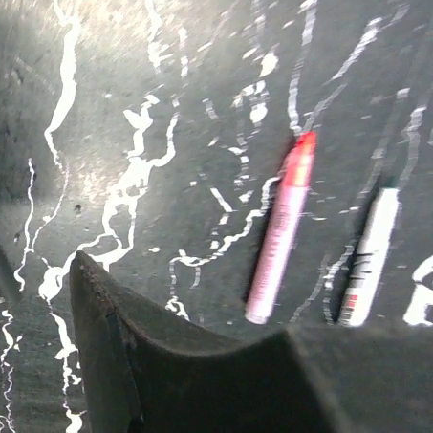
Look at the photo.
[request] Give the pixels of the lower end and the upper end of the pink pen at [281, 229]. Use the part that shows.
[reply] [254, 323] and [309, 131]
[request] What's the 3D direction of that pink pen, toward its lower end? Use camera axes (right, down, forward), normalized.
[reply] [-0.19, 0.93, 0.31]
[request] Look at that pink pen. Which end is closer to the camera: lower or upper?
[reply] upper
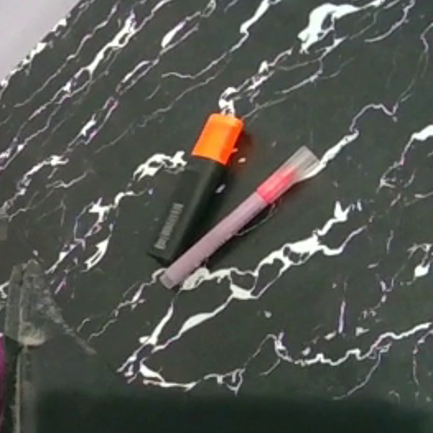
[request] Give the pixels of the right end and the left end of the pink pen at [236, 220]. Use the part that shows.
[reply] [313, 153] and [163, 284]
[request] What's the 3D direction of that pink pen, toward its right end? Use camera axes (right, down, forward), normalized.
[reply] [0.73, -0.67, -0.11]
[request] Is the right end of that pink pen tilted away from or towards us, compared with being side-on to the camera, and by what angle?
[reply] towards by 5°
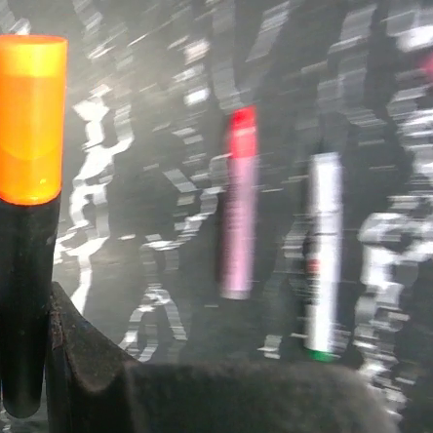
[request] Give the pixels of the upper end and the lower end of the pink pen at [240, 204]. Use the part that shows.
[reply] [244, 107] and [235, 299]
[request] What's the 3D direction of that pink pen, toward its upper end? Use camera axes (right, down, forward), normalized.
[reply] [0.02, -0.98, -0.19]
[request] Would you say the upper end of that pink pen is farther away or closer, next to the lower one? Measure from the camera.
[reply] closer
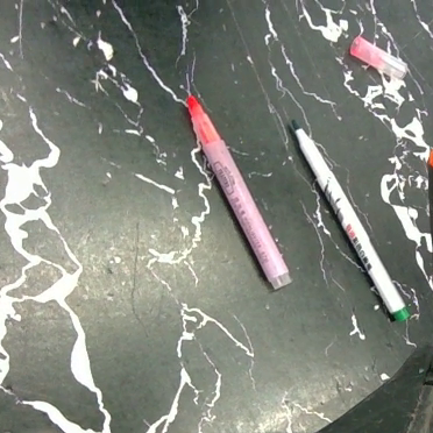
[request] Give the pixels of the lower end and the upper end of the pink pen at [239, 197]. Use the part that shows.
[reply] [284, 286] and [188, 96]
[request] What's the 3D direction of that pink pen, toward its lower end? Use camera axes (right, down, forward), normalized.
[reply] [0.41, 0.90, -0.15]
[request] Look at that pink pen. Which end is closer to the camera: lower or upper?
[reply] lower
